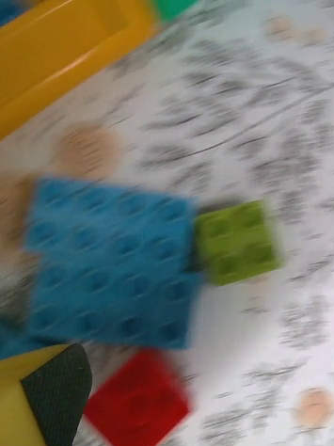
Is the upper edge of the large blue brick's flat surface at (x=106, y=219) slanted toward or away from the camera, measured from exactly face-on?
away
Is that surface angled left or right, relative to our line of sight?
left
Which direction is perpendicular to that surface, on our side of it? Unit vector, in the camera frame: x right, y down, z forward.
x=-0.08, y=-0.17, z=-0.98
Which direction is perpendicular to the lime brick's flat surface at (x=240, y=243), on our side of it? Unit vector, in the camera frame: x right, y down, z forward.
x=-0.14, y=-0.15, z=-0.98
